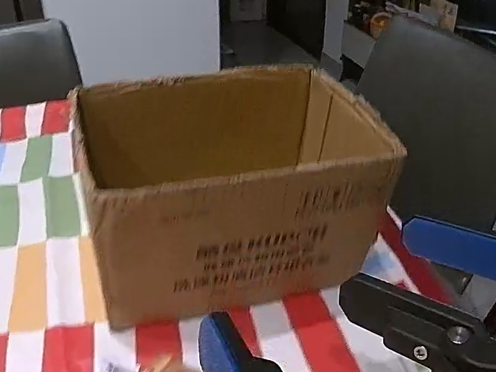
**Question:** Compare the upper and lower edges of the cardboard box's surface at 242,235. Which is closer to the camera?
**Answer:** Upper.

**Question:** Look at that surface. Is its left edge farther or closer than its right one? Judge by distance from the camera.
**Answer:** Closer.

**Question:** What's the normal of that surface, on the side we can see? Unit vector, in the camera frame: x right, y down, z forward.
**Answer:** [0.34, 0.63, -0.70]

